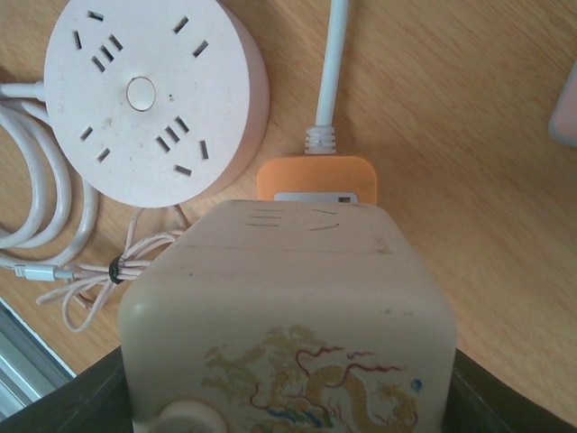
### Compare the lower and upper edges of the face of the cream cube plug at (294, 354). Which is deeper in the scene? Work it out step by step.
Normal (right, down, forward): [-0.06, 0.20, -0.98]
Result: The lower edge.

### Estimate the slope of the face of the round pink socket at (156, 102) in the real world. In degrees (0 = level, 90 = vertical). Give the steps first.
Normal (right, down, forward): [-0.21, 0.19, -0.96]
Up: [-0.21, 0.20, -0.96]
Result: 0 degrees.

